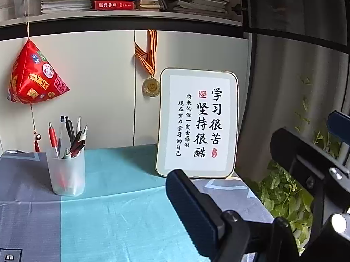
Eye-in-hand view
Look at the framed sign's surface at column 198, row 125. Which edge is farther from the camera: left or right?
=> right
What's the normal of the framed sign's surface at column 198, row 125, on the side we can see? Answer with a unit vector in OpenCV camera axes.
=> x=0.15, y=0.02, z=-0.99
